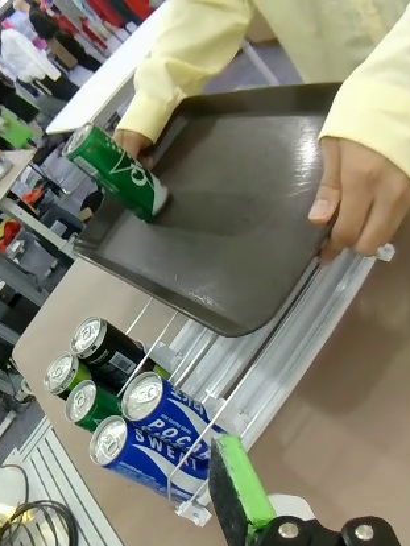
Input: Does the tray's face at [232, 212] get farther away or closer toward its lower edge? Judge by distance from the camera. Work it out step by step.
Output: Normal (right, down, forward): x=-0.60, y=-0.52, z=-0.61
Result: closer
